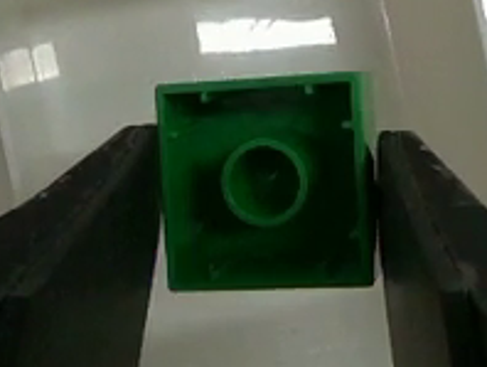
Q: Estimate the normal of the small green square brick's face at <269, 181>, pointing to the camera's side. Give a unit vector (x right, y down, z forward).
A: [-0.17, 0.08, -0.98]
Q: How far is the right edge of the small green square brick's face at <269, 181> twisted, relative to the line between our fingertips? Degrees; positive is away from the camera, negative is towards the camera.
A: -5
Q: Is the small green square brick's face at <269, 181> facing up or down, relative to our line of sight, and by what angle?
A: Down by 4°
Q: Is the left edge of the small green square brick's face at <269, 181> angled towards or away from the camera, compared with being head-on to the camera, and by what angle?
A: Away from the camera by 8°
